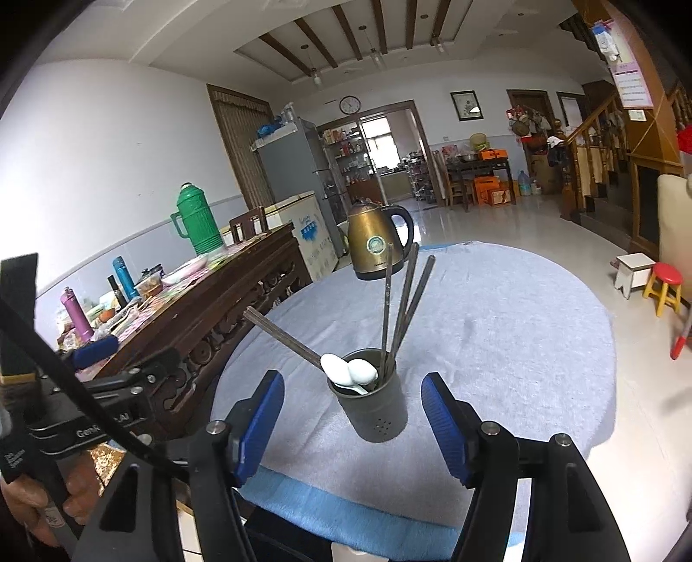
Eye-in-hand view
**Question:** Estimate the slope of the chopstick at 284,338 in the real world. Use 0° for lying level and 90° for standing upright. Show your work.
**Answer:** Ends: right 324,365; left 245,309
Axis, left to right (right, down, forward): (0.80, 0.60, 0.11)
Up: (-0.30, -0.88, -0.36)
Result: 54°

